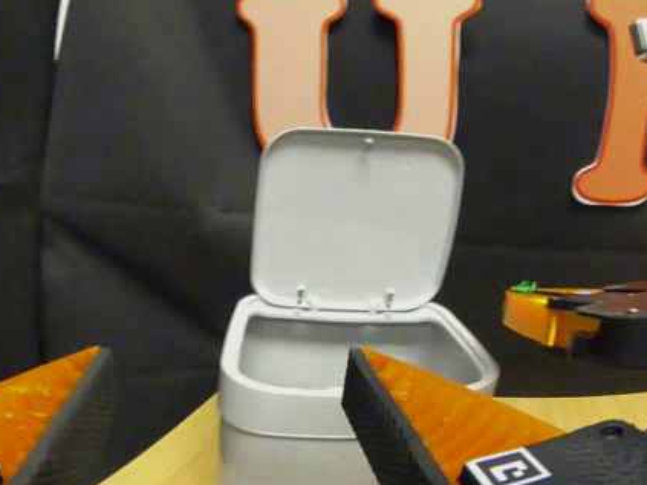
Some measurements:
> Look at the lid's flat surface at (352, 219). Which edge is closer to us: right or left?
left
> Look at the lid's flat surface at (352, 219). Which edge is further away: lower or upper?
lower
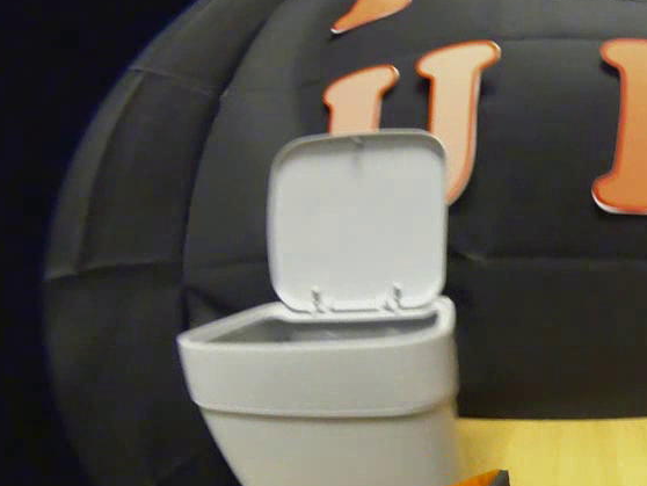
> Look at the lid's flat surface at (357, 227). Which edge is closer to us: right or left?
right
